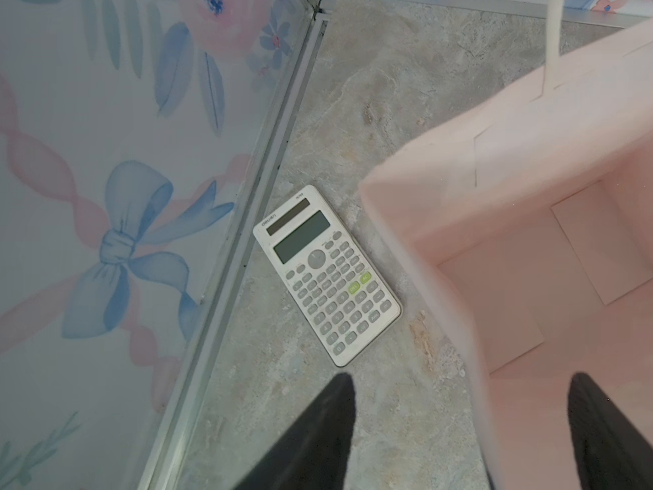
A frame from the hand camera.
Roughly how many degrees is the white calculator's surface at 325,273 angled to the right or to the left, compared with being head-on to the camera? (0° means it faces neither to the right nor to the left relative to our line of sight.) Left by 23°.
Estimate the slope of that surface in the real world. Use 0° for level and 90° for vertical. 1°.
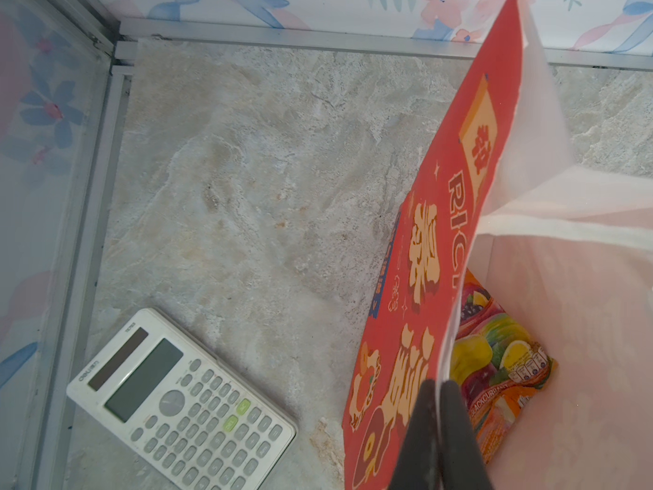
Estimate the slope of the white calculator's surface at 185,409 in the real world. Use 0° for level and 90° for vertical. 0°.
